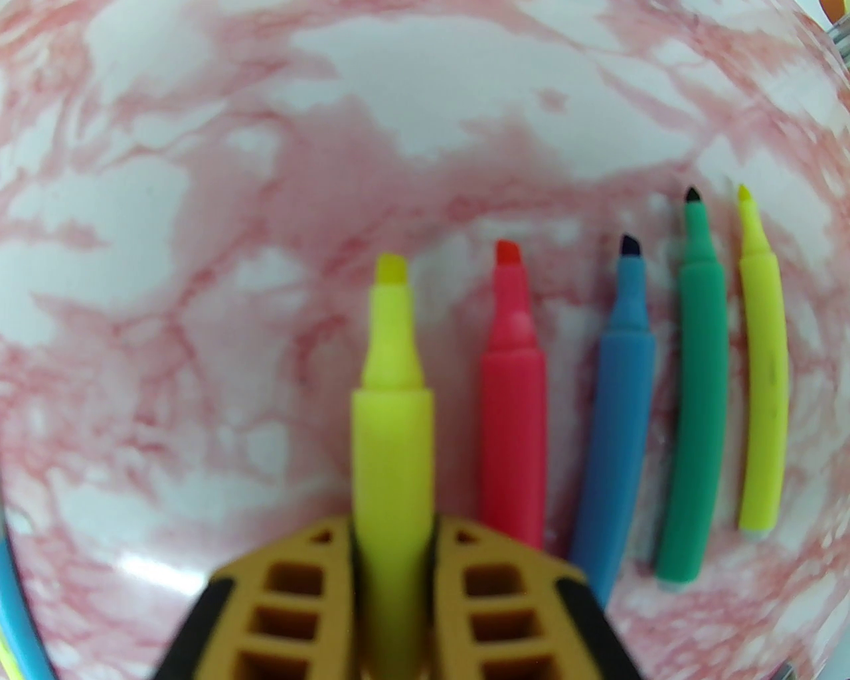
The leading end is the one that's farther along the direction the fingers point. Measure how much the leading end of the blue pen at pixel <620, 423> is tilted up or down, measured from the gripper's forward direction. Up by 55 degrees
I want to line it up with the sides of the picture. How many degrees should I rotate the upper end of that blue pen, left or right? Turn it left by 8 degrees
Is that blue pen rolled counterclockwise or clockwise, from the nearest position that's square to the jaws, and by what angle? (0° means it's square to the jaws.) Clockwise by 10 degrees
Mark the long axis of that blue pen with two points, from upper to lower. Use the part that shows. <630, 234> and <580, 604>
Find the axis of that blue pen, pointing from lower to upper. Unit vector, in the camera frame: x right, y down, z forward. x=0.13, y=-0.99, z=0.11
